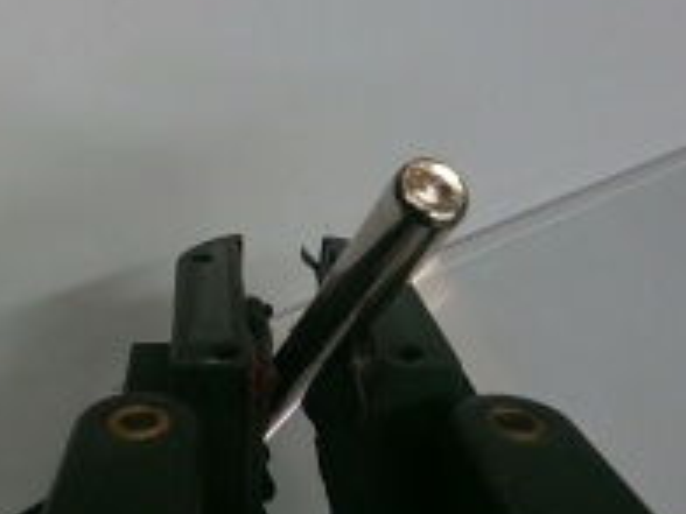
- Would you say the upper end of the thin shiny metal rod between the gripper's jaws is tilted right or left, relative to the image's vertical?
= right
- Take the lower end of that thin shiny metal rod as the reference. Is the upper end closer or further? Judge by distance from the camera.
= closer
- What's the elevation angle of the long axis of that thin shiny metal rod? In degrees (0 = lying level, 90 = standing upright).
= 73 deg
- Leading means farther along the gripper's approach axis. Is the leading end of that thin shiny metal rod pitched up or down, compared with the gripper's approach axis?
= down
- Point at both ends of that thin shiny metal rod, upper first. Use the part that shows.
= (451, 169) and (250, 427)
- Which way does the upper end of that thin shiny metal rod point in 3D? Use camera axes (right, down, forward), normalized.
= [0.46, -0.65, -0.60]
